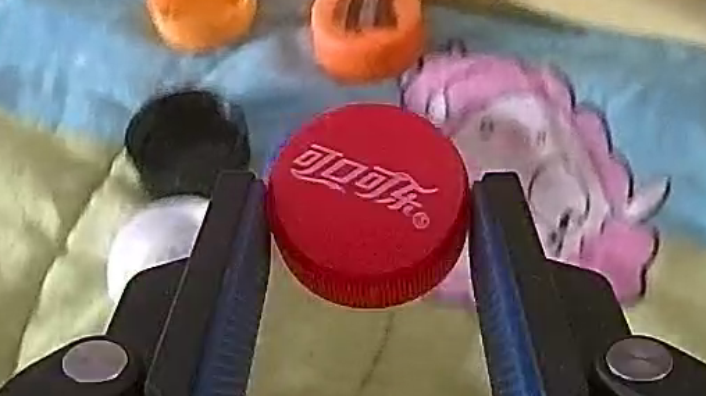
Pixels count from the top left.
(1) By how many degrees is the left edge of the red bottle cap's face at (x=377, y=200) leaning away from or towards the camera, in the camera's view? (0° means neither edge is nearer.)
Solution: 1 deg away from the camera
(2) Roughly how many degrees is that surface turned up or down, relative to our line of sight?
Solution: 22 deg up
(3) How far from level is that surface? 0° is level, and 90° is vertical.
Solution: 11 deg
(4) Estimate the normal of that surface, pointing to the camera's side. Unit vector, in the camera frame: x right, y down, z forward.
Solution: [-0.04, -0.38, -0.93]
